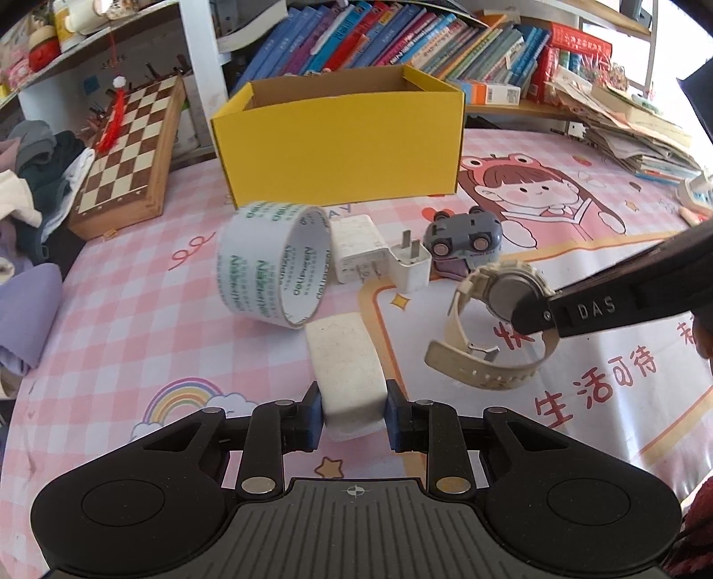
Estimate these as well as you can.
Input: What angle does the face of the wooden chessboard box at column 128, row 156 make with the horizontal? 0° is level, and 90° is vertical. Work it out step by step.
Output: Normal (right, down, forward): (0.02, -0.32, -0.95)
Up: (-0.06, -0.69, -0.72)
Result: 25 deg.
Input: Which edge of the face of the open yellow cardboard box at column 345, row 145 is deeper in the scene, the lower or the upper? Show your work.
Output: Normal (right, down, forward): (0.13, 0.73, -0.67)
Result: Lower.
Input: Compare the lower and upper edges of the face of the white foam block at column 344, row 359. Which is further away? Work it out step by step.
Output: Normal (right, down, forward): (-0.04, -0.74, -0.67)
Result: Upper.
